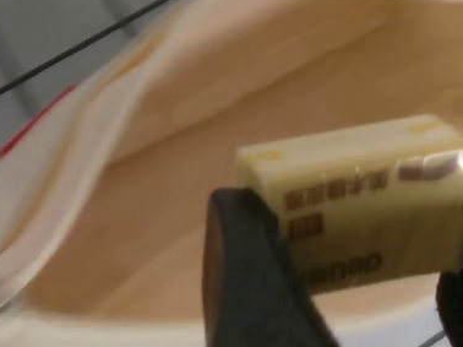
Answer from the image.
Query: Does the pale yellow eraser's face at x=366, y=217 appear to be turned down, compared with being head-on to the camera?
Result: yes
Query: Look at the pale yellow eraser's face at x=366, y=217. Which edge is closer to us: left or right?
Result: left
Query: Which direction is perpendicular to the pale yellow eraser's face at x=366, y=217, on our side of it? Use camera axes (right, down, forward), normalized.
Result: x=0.28, y=0.33, z=-0.90
